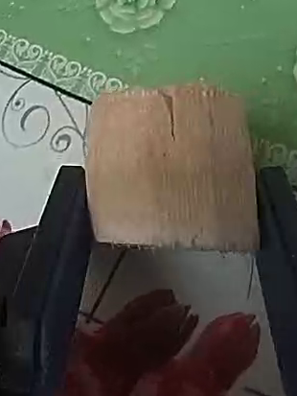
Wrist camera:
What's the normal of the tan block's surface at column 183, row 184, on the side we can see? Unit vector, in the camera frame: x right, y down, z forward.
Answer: [0.03, -0.10, -0.99]
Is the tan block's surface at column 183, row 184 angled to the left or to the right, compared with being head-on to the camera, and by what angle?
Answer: 5° right
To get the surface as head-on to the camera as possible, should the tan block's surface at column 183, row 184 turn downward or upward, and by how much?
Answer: turn it 7° down
